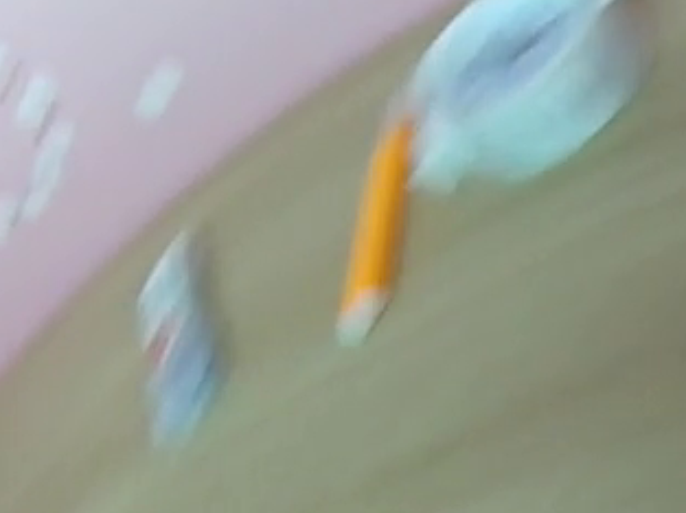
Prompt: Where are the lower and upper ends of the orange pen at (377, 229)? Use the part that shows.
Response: (359, 346) and (401, 114)

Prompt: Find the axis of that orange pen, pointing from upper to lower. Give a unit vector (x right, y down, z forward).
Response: [-0.12, 0.84, -0.53]

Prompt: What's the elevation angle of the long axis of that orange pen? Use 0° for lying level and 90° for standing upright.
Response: 0 deg

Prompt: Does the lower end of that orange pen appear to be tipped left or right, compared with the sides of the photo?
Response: left

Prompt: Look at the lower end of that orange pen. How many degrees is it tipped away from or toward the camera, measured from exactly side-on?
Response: 34 deg toward the camera

